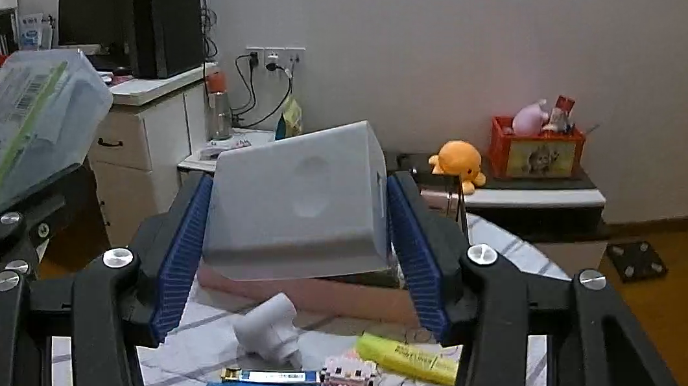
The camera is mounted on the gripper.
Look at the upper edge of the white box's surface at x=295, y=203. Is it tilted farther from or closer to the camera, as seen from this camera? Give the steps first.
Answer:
Normal (right, down, forward): x=-0.24, y=-0.35, z=-0.91
Result: farther
